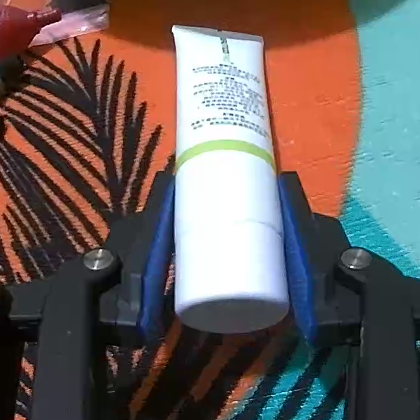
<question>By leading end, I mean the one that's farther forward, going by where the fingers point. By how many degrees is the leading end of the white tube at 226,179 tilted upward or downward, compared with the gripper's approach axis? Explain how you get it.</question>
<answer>Ends: upper 222,23; lower 230,333
Axis, lower to upper (right, down, forward): x=0.01, y=-0.81, z=0.58
Fingers: x=0.04, y=-0.55, z=0.83
Result: up by 21°</answer>
